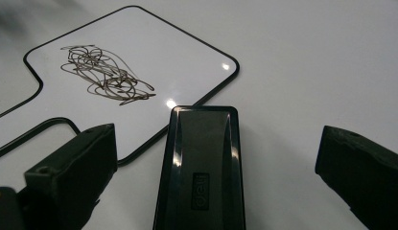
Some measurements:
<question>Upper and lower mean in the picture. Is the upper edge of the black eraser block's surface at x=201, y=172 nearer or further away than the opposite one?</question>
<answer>Further away</answer>
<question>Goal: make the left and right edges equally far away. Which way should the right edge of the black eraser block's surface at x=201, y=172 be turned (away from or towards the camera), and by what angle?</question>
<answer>Turn it 2 degrees away from the camera</answer>
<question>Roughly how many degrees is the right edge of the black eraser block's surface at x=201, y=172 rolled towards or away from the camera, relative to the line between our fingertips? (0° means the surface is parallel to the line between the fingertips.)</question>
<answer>4 degrees towards</answer>
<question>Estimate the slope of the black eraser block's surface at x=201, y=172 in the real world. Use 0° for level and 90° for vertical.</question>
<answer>1 degree</answer>
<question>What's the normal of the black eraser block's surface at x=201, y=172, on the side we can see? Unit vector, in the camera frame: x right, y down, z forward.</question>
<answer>(-0.05, -0.58, -0.81)</answer>
